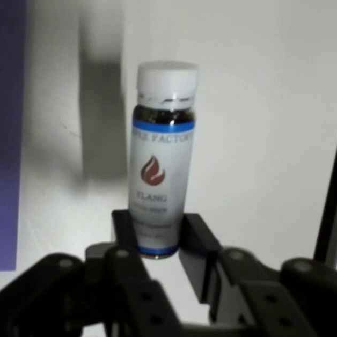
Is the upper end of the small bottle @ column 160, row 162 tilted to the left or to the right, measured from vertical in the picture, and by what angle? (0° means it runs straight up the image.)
to the right by 5 degrees
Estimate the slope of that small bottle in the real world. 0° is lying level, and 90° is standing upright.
8 degrees
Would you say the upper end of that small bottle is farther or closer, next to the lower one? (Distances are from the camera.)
closer
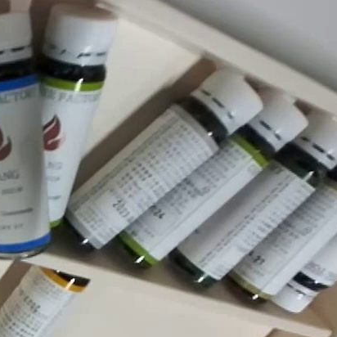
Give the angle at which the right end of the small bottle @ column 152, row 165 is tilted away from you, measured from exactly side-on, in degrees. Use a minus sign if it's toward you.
4
